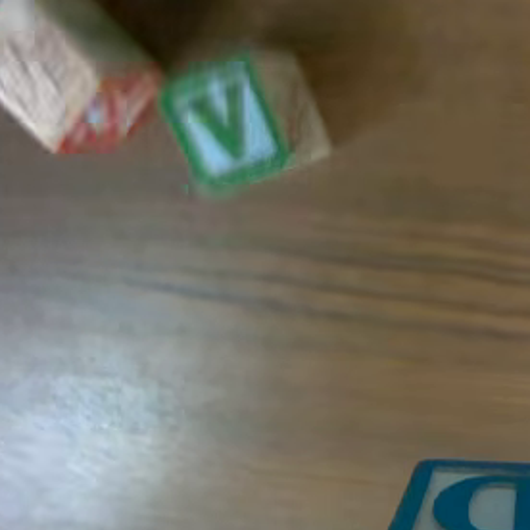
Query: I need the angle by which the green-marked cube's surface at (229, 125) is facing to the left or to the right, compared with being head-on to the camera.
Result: to the left by 28°
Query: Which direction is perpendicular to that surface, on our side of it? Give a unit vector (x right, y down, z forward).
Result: [-0.42, 0.27, -0.86]
